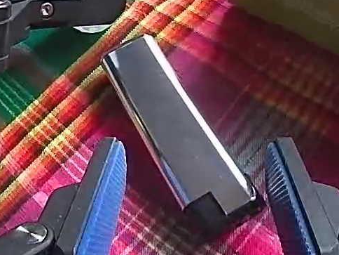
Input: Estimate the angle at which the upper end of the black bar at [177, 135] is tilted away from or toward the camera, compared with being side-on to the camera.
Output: away from the camera by 26°
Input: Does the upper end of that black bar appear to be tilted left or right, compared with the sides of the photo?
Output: left
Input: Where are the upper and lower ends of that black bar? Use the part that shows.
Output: [124, 42] and [232, 227]
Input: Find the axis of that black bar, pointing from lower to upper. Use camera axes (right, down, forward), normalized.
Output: (-0.45, -0.78, 0.43)
